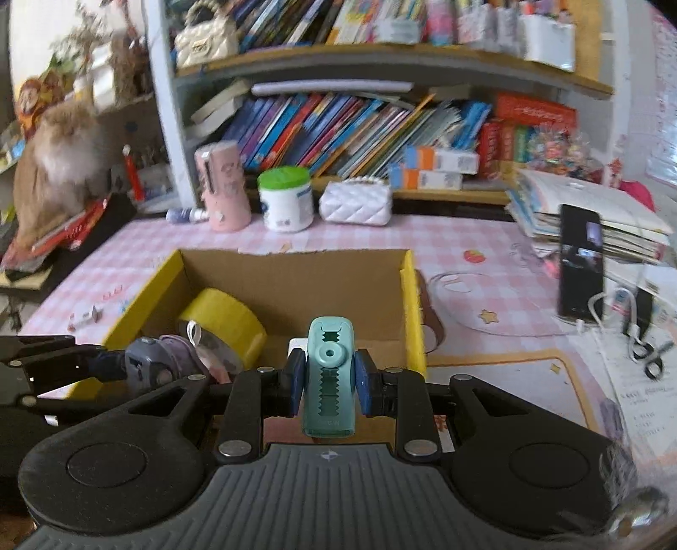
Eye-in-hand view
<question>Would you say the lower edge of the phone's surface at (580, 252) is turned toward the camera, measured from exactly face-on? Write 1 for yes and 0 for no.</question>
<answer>1</answer>
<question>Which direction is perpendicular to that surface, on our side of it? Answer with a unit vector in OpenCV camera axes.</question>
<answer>x=-0.30, y=-0.30, z=-0.90</answer>
